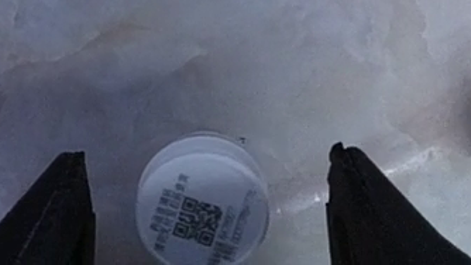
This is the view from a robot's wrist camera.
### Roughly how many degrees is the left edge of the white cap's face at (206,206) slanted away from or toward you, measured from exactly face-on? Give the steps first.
Normal (right, down, forward): x=0.09, y=0.01, z=-1.00
Result: 2 degrees toward.

